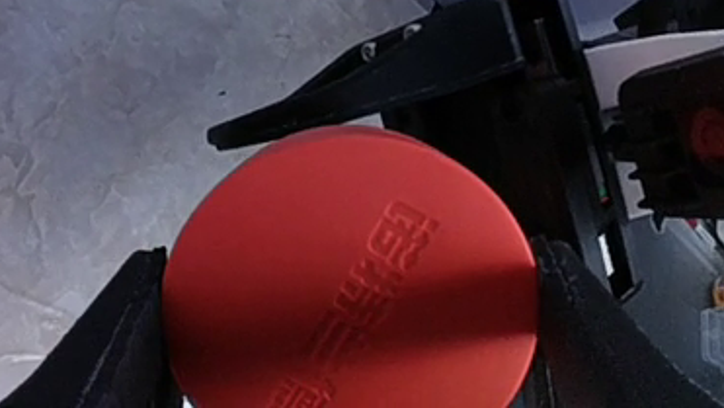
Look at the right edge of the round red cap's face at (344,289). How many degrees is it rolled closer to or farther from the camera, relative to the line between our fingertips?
1° farther
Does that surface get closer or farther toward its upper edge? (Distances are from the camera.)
closer
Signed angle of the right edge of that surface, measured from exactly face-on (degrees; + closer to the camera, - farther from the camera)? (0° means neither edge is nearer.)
-1
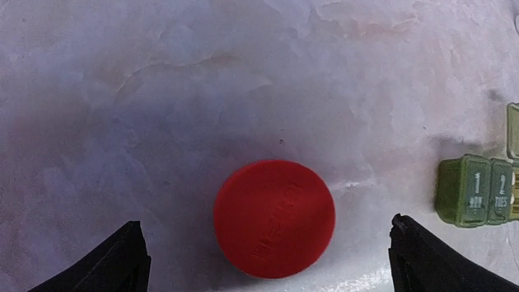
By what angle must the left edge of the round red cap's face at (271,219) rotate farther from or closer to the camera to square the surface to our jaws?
turn it 14° farther from the camera
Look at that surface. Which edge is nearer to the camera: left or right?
left
